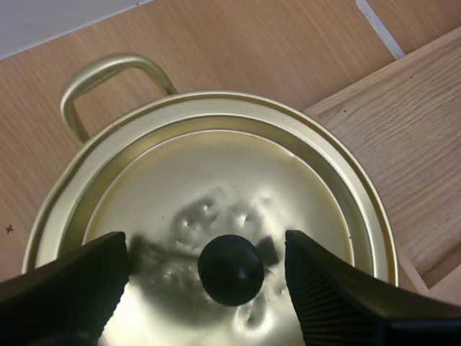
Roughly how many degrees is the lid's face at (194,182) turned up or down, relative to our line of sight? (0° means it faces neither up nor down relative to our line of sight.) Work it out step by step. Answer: Normal (right, down, forward): x=0.15, y=-0.25, z=-0.96
Result: up by 13°
